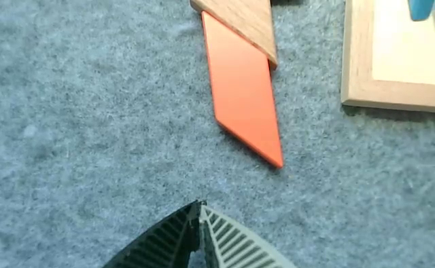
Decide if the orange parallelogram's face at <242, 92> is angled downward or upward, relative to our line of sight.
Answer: Upward
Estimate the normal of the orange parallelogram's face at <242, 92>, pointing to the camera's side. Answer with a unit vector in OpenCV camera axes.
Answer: [-0.02, -0.16, -0.99]
